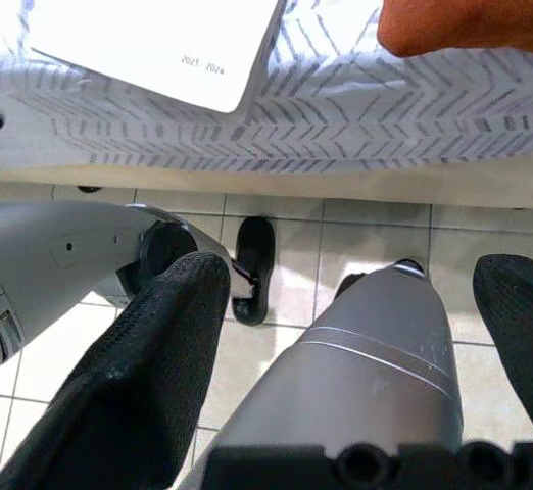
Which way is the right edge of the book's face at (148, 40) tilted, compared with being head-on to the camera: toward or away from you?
Toward me.
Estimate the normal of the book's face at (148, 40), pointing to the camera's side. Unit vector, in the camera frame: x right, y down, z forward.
[-0.32, 0.29, -0.90]
